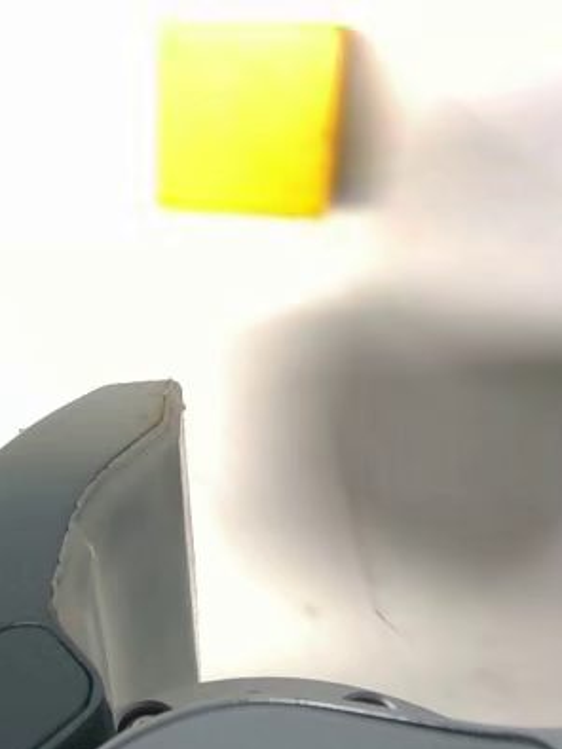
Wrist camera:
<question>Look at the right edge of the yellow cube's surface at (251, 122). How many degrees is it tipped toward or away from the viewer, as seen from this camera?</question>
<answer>toward by 10°</answer>
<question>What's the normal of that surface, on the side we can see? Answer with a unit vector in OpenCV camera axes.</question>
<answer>(-0.14, 0.36, -0.92)</answer>
